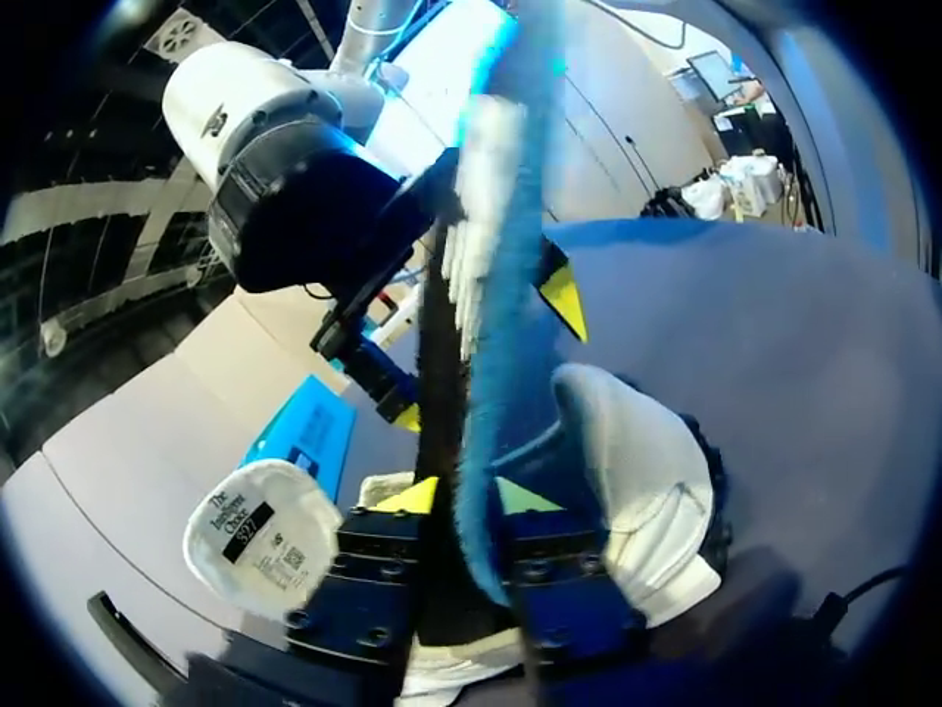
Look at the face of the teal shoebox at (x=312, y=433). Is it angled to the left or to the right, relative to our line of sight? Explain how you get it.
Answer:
Normal (right, down, forward): x=0.74, y=-0.66, z=-0.09
Result: to the right
